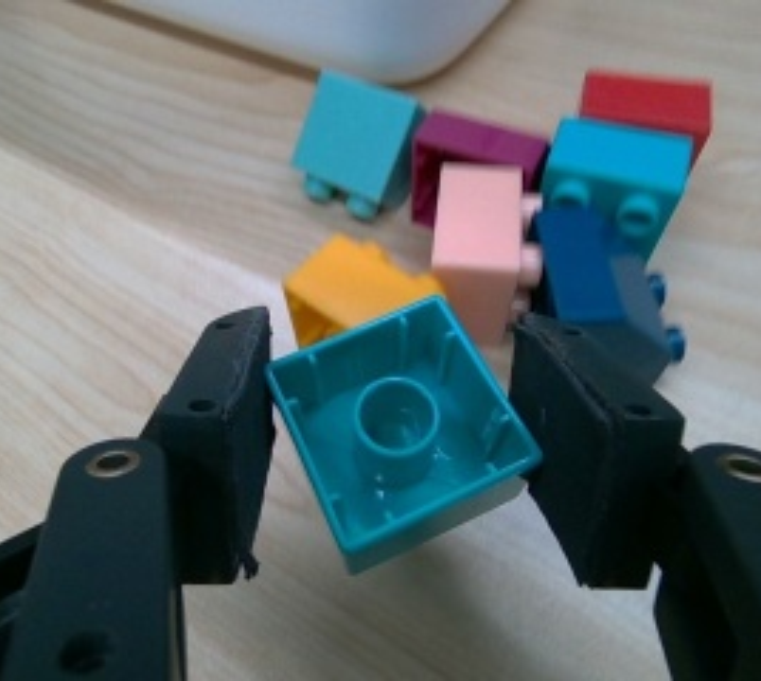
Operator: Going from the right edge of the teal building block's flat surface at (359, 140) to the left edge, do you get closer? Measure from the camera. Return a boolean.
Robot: false
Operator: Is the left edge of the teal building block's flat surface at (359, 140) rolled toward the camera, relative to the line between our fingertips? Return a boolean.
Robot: false
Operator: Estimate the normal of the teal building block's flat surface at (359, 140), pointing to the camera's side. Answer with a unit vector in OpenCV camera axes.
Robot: [-0.35, 0.09, -0.93]
